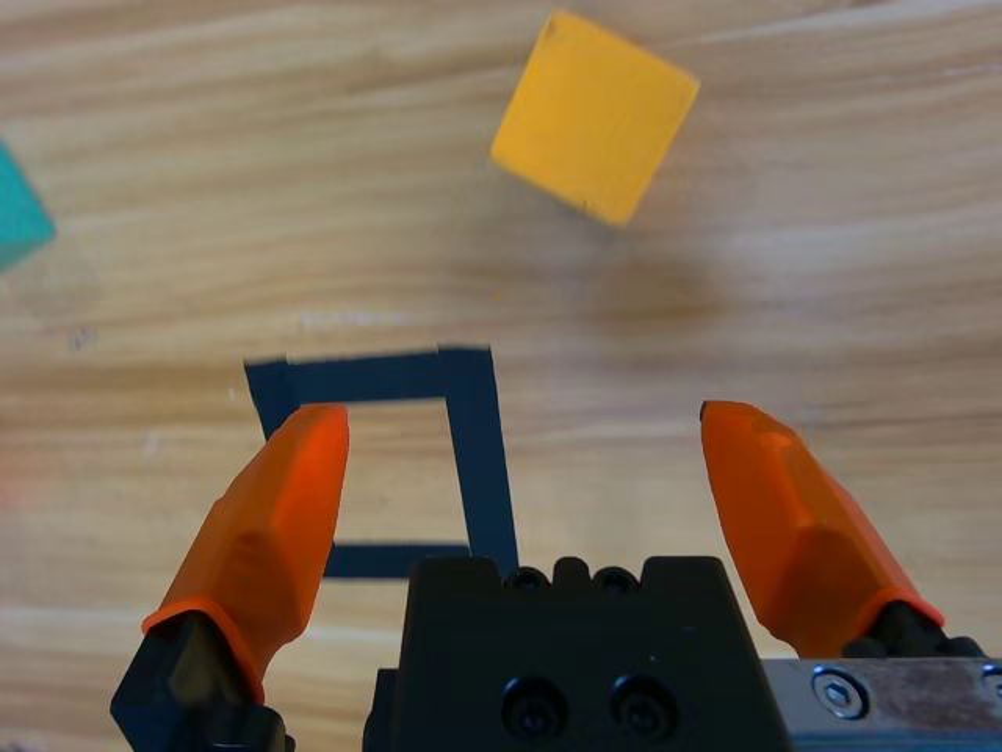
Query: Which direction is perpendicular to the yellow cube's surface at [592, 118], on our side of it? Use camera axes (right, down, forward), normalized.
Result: (-0.22, 0.31, -0.92)
